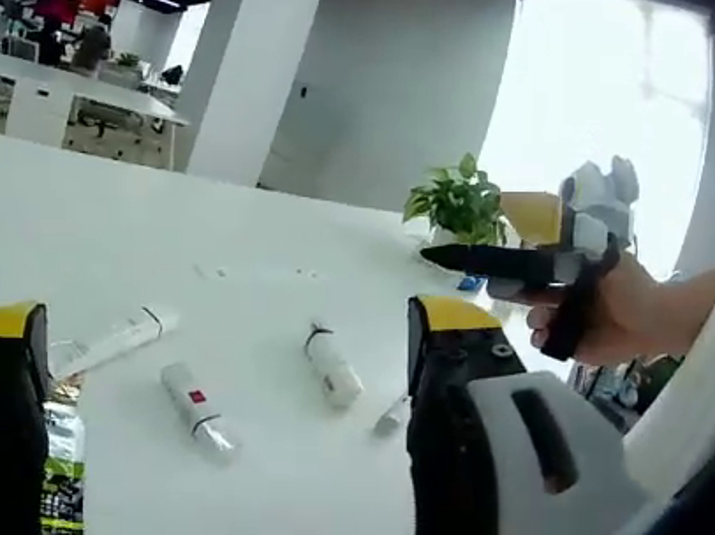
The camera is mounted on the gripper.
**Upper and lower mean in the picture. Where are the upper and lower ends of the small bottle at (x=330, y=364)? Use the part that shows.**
(x=309, y=323) and (x=351, y=404)

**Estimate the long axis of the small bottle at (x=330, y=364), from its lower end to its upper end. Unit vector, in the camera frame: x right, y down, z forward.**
x=-0.44, y=-0.50, z=0.74

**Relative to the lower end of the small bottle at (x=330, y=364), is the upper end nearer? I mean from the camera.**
no

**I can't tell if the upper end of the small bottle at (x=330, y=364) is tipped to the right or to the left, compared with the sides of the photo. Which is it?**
left

